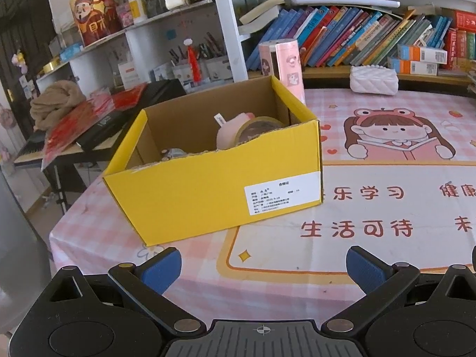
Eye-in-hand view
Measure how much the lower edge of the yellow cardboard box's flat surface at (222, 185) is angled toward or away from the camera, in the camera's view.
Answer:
Away from the camera by 36 deg
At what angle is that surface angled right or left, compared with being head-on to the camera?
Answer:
Right by 5 deg
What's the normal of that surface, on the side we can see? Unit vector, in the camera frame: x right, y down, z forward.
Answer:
[0.12, 0.57, -0.81]
